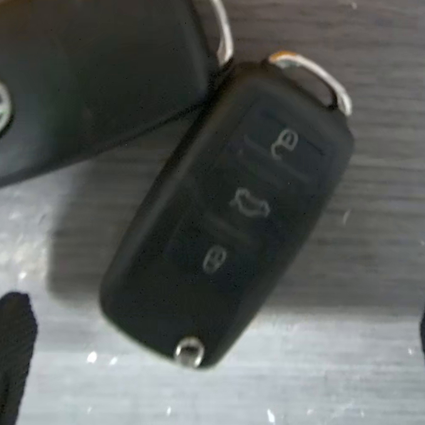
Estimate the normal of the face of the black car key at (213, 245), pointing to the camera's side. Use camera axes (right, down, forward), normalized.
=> x=-0.02, y=0.44, z=-0.90
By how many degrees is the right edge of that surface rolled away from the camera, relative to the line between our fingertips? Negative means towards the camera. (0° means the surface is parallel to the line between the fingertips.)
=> 3
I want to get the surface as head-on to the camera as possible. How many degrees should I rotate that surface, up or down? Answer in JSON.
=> {"turn": "up", "degrees": 30}
